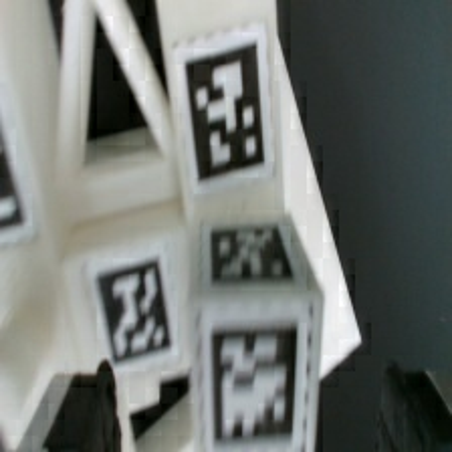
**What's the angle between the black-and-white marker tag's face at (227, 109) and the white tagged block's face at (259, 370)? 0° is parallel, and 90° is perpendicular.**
1°

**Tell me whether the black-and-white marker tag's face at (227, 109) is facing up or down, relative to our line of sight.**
down

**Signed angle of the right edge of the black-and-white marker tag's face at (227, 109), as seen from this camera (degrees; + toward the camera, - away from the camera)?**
-3

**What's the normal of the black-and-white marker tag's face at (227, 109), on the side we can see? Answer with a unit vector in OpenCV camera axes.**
(0.05, 0.39, -0.92)

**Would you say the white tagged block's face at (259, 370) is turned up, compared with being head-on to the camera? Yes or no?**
no

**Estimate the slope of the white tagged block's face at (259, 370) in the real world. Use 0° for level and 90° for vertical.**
1°

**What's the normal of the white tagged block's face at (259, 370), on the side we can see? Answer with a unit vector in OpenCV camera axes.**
(0.05, 0.40, -0.92)

